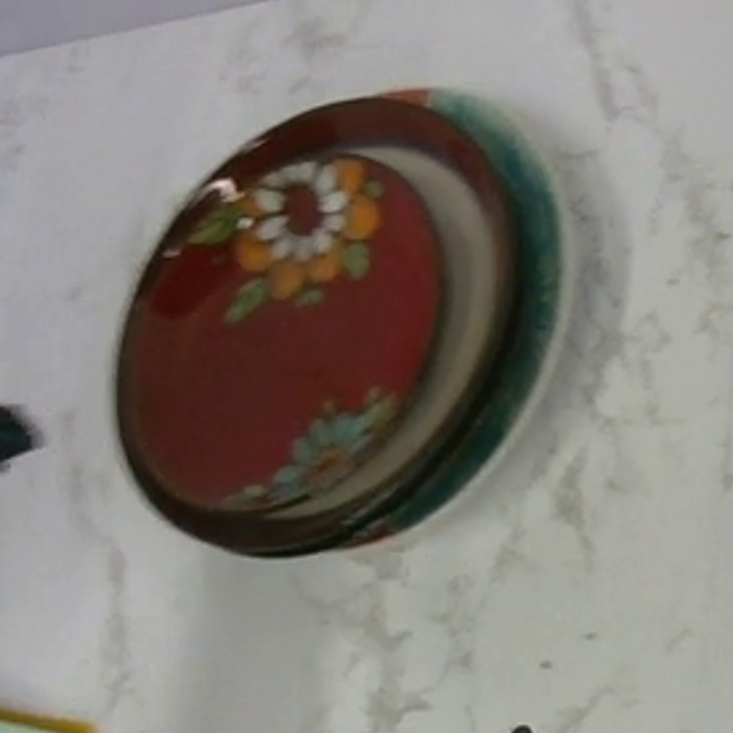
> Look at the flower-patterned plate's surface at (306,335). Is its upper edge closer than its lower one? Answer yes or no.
No.
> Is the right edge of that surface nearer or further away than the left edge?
Nearer.
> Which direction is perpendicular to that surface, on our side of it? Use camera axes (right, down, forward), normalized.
x=-0.63, y=-0.39, z=-0.67
